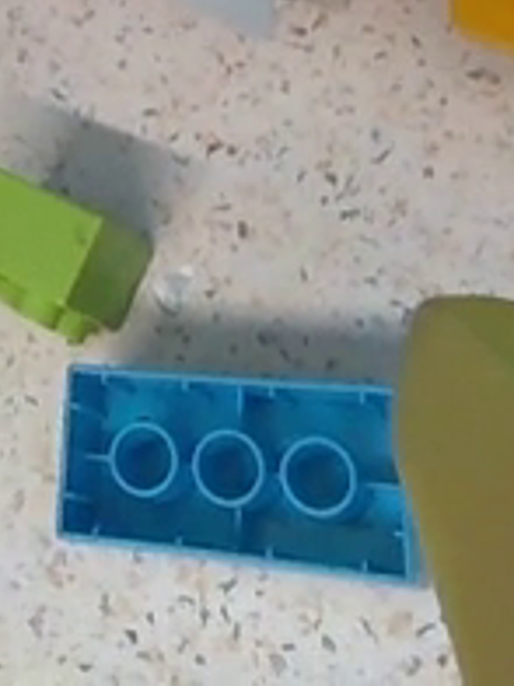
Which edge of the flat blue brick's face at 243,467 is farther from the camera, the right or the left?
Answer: left
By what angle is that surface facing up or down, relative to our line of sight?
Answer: 6 deg up
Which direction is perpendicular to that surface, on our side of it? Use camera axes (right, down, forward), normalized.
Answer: (-0.30, -0.16, -0.94)
